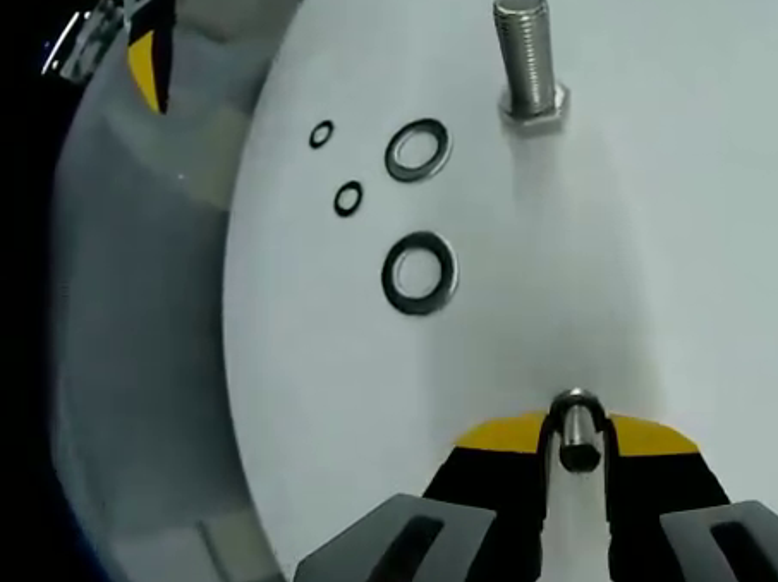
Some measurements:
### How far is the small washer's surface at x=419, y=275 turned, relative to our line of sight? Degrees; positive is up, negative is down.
14

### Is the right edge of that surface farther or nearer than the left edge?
Nearer

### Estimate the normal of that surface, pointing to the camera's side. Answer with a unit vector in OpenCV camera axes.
(-0.49, -0.18, -0.85)

